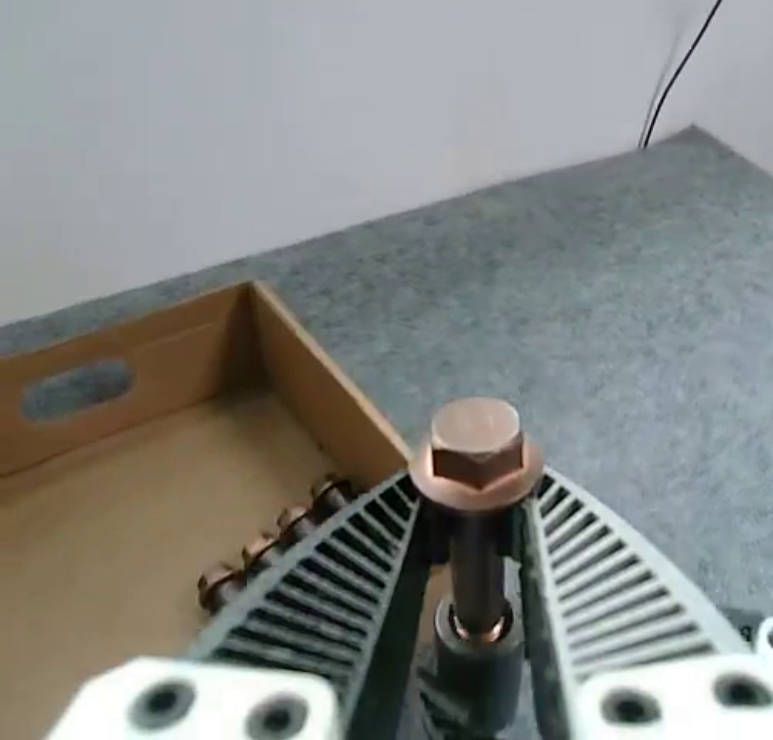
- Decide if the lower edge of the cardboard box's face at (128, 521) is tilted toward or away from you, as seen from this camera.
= Toward me
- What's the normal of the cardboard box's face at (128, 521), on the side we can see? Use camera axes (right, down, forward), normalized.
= (-0.02, -0.73, -0.68)
